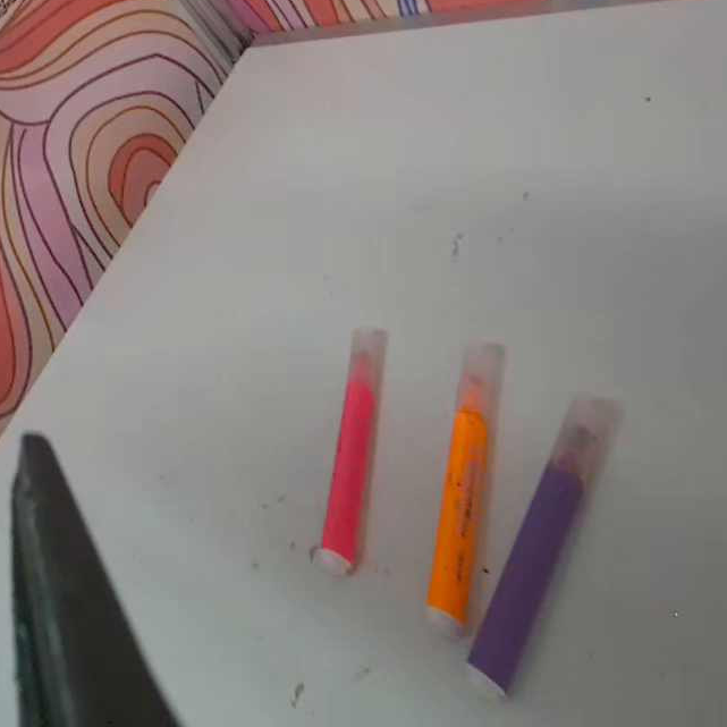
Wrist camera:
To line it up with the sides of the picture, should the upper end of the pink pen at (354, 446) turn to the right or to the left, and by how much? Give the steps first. Ends: upper (370, 327); lower (336, 575)
Result: Turn it 8 degrees to the left
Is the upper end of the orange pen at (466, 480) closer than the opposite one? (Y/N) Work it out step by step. Ends: upper (484, 340); lower (447, 633)
Axis, lower to upper (right, down, forward): [0.25, -0.83, 0.51]
Result: N
